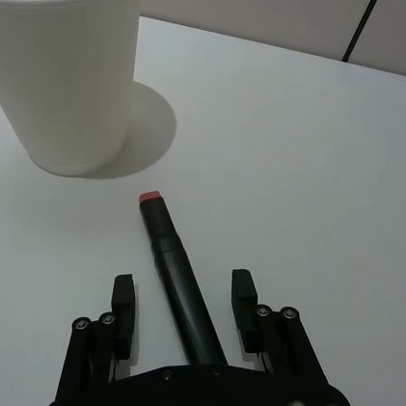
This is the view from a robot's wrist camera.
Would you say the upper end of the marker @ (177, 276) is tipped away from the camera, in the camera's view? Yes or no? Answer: Yes.
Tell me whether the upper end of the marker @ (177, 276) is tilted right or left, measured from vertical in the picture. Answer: Left.
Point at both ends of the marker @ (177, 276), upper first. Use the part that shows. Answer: (148, 192) and (209, 370)
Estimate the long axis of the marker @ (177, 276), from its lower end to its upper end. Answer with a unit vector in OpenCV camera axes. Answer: [-0.34, -0.76, 0.56]
